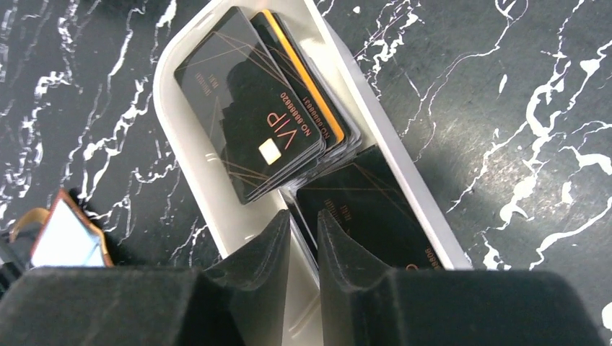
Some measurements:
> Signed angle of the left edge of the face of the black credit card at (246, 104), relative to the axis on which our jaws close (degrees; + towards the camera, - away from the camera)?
-25
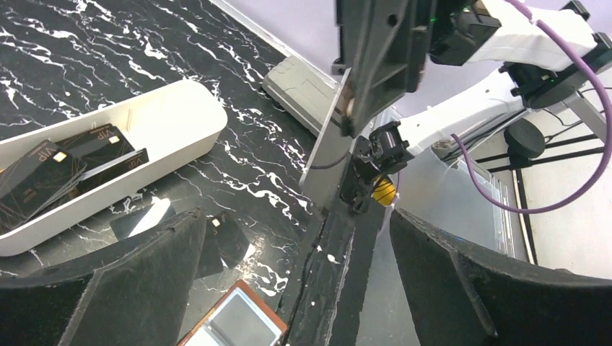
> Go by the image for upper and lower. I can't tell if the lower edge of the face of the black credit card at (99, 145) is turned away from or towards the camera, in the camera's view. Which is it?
Towards.
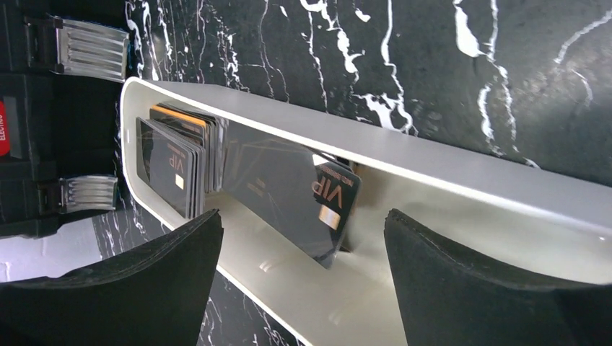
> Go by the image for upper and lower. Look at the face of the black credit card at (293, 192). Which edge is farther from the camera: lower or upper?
Lower.
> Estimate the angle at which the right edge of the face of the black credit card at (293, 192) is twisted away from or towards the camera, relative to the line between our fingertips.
41 deg towards.
